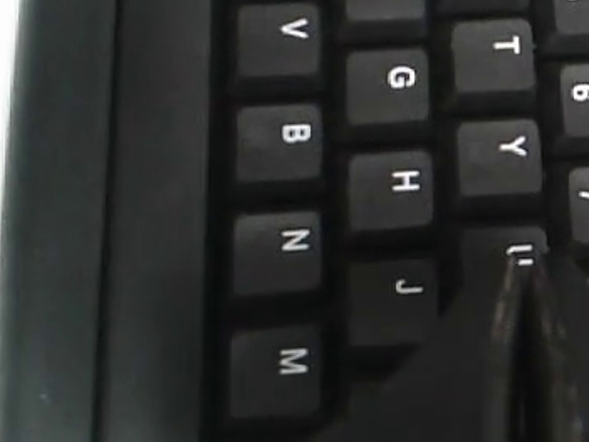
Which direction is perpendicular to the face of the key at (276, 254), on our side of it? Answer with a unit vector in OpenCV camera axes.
(-0.20, -0.12, -0.97)
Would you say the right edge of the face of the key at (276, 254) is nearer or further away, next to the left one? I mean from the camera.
Nearer
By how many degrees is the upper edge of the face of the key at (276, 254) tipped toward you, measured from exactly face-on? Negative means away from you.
-5
